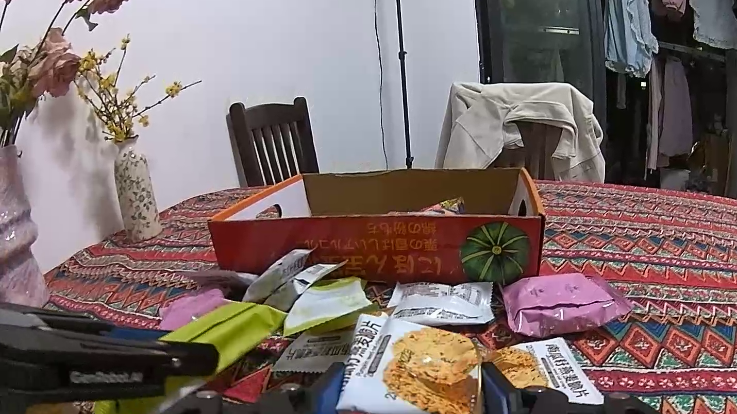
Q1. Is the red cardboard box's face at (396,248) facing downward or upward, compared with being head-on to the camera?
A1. Downward.

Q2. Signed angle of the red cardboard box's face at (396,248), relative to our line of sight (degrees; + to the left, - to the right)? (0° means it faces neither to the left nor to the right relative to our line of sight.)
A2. 14

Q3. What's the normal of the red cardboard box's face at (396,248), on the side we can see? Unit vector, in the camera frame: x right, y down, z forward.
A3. x=-0.29, y=0.31, z=-0.91

